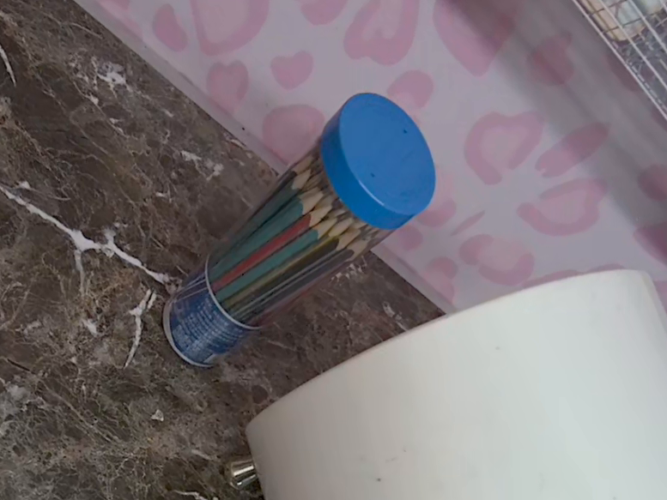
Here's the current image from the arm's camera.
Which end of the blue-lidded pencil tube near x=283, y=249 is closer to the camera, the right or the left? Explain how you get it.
Ends: right x=416, y=125; left x=175, y=350
Axis, left to right (right, down, forward): (0.66, -0.50, -0.56)
Result: right
